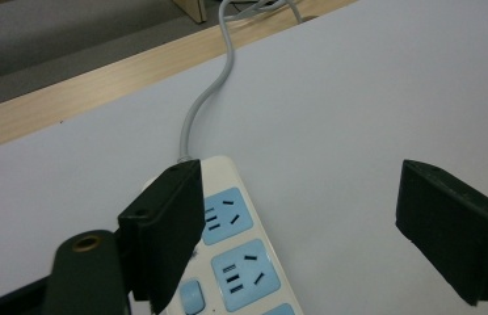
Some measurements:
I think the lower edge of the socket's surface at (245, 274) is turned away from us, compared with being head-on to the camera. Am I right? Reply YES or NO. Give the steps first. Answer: Normal (right, down, forward): [-0.07, -0.58, -0.81]
Result: NO
